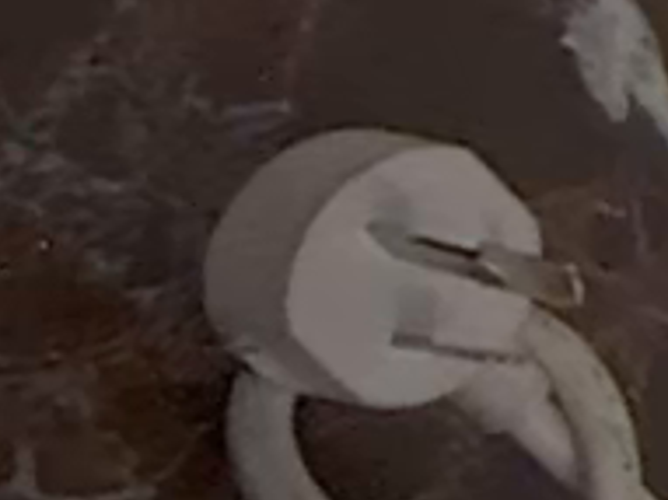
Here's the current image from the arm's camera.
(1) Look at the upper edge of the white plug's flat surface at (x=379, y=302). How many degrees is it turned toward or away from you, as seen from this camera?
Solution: 12 degrees toward.
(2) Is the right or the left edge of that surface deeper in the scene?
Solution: Right.
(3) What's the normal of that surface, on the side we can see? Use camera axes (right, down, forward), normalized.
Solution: [0.61, 0.15, -0.77]
